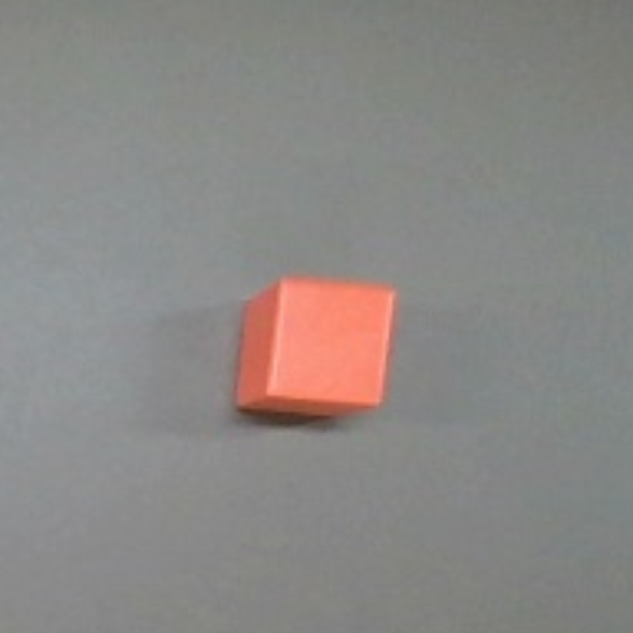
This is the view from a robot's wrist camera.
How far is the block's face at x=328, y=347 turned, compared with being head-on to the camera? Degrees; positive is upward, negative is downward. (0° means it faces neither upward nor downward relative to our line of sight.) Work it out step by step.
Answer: Normal (right, down, forward): (0.35, -0.13, -0.93)
Result: 7
